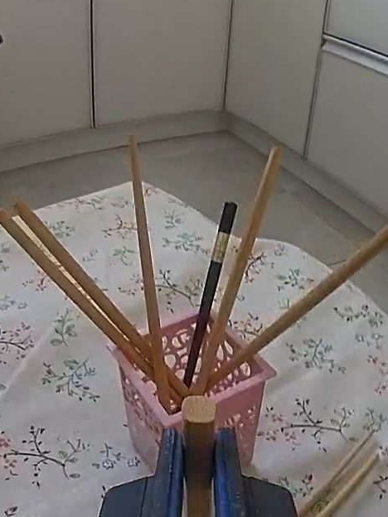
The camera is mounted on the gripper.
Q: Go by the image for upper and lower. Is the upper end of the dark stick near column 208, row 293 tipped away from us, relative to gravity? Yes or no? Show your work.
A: Ends: upper column 231, row 201; lower column 186, row 385
Axis, lower to upper (right, down, forward): [0.23, -0.97, -0.02]
Up: [0.05, -0.80, -0.59]
Result: Yes
